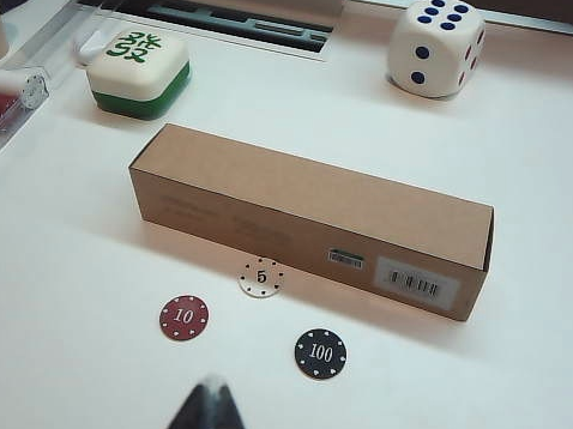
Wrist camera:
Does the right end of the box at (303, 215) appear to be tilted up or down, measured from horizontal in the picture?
Down.
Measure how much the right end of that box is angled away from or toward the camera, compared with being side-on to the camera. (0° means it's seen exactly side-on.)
13 degrees toward.
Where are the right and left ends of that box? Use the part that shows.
(487, 273) and (131, 161)
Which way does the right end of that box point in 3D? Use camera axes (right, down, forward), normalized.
x=0.93, y=0.29, z=-0.23
